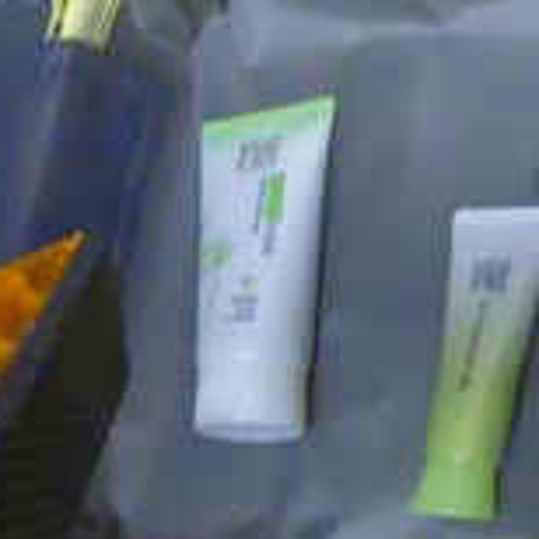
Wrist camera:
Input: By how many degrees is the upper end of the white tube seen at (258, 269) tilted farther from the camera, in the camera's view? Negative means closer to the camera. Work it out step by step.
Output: Ends: upper (268, 95); lower (251, 441)
Axis, lower to upper (right, down, forward): x=0.04, y=-0.94, z=0.34
Result: 20
